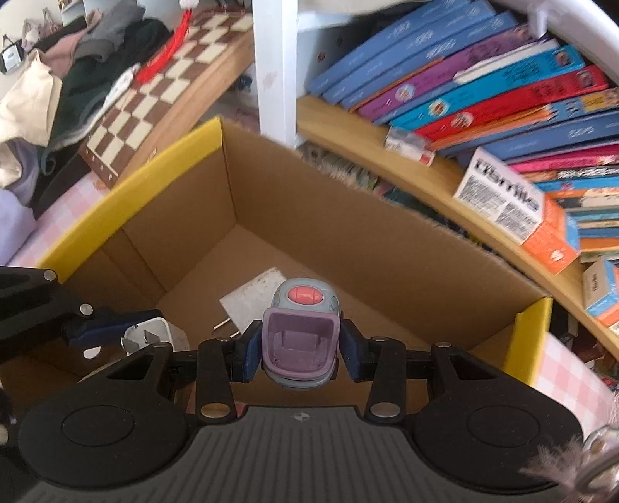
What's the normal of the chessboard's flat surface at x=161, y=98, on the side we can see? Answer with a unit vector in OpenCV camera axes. x=-0.21, y=-0.22, z=-0.95
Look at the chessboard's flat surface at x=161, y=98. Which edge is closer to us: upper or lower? lower
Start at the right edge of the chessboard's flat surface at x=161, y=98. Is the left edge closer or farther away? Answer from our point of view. farther away
